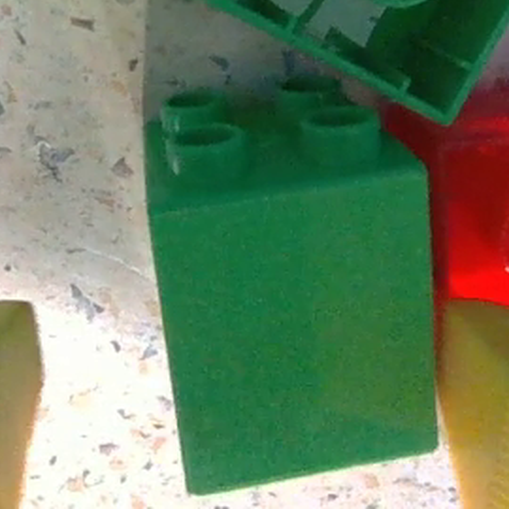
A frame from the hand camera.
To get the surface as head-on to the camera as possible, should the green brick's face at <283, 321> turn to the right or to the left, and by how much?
Turn it 13 deg to the left

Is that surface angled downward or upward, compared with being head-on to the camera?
Downward

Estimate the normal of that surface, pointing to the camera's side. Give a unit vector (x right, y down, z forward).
[0.16, 0.44, -0.89]

